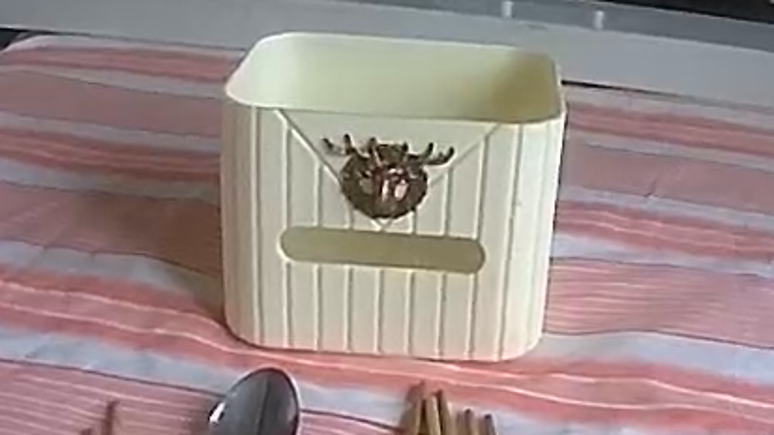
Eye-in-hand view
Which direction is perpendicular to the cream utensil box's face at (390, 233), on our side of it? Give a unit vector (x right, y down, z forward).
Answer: (-0.08, 0.42, -0.91)
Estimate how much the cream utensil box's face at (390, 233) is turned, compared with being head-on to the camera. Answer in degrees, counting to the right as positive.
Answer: -5
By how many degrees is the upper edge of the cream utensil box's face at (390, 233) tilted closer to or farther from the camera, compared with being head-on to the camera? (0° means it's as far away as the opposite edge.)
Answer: closer to the camera by 26 degrees
